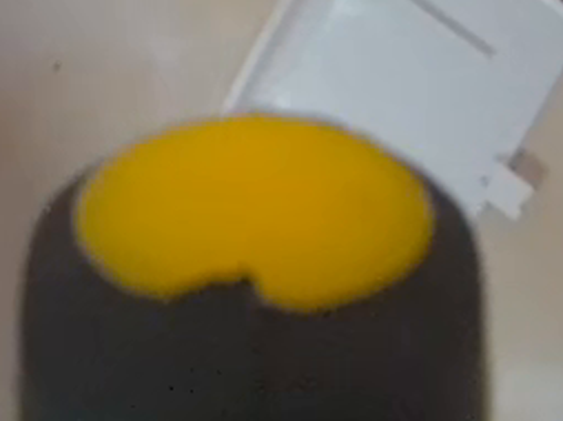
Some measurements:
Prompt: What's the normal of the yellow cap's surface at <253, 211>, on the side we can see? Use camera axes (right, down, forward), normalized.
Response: x=-0.03, y=-0.77, z=-0.63

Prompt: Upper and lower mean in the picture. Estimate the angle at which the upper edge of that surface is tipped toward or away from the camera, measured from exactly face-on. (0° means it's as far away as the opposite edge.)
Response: away by 51°

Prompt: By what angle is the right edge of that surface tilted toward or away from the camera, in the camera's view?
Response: toward by 4°

